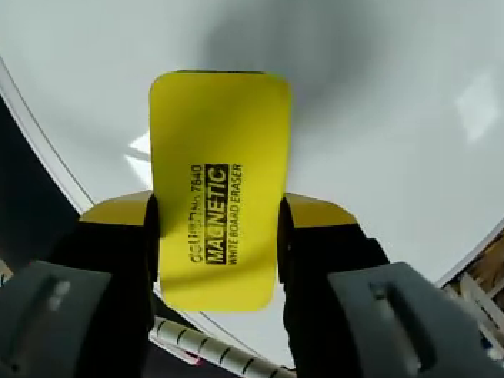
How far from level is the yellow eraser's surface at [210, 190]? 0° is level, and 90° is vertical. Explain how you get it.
Normal (right, down, forward): x=0.09, y=0.40, z=-0.91
Up: x=0.06, y=0.45, z=-0.89
Result: 4°

